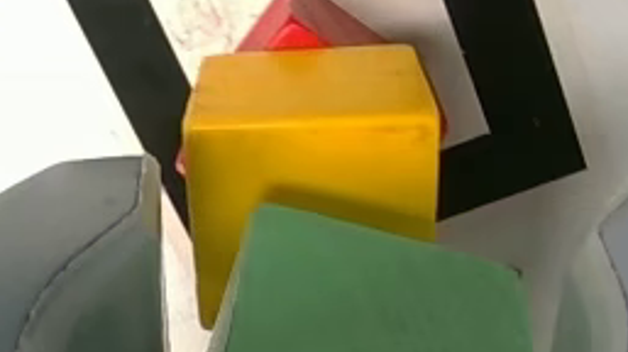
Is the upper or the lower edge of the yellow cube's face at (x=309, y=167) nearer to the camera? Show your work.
Normal (right, down, forward): x=0.01, y=0.36, z=-0.93
Result: Upper.
